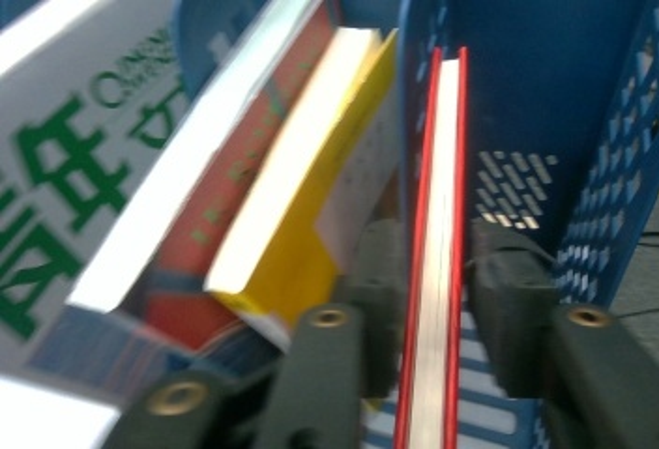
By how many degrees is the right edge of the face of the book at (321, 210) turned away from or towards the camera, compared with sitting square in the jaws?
68 degrees away.

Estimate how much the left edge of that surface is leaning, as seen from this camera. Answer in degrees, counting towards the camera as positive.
61

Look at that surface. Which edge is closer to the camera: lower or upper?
Upper.

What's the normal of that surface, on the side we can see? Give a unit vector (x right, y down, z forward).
[0.87, 0.19, -0.46]

